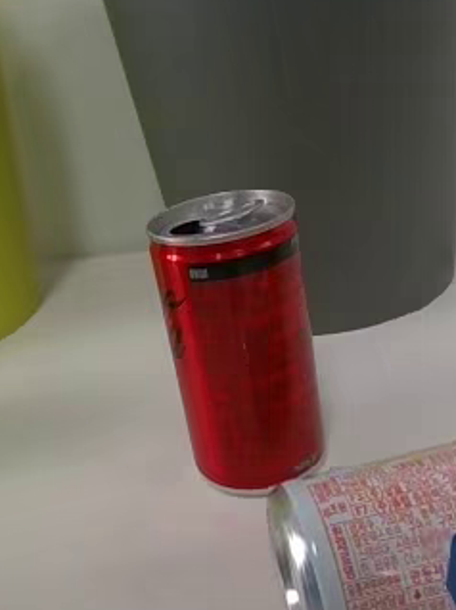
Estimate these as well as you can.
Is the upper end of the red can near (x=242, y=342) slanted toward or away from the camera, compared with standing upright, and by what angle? 1° away from the camera
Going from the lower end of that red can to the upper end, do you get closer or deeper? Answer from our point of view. Closer
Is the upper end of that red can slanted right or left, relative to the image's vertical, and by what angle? 10° left
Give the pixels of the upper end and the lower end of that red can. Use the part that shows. (x=217, y=193) and (x=267, y=491)
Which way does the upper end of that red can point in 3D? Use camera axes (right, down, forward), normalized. x=-0.16, y=-0.91, z=-0.38
